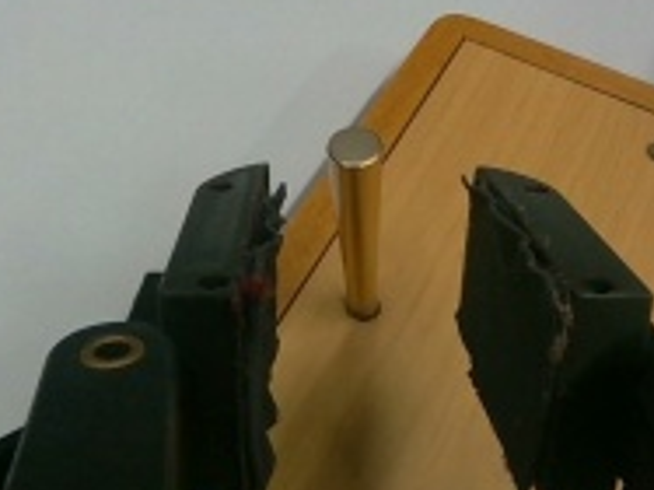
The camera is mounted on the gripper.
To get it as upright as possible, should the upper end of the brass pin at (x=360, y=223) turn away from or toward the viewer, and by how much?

turn it 3 deg toward the viewer

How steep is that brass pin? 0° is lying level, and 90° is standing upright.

82 deg

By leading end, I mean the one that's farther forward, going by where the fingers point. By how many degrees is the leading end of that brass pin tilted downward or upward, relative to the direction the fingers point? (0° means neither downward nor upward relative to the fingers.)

57 deg down

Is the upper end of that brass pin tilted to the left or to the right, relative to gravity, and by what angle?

8 deg left

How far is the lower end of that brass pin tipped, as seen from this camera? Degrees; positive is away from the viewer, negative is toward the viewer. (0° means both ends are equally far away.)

53

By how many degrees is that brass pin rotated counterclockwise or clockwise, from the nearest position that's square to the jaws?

6 deg CCW

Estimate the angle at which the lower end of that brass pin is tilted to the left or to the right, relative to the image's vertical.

2 deg right

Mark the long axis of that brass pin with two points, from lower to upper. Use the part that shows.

(x=363, y=320) and (x=356, y=127)

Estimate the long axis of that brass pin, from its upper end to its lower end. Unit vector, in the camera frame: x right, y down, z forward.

[0.06, 0.60, 0.80]

